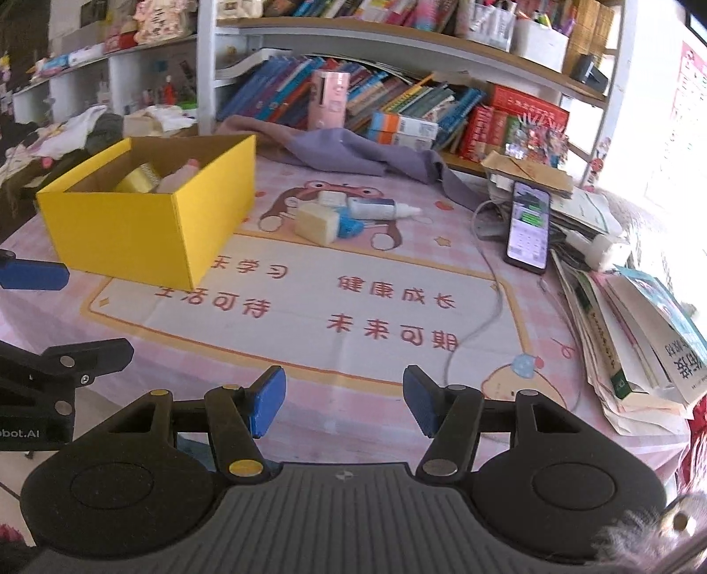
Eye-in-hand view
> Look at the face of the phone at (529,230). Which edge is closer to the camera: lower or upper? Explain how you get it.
Normal (right, down, forward): x=-0.09, y=-0.32, z=-0.94
Result: Lower
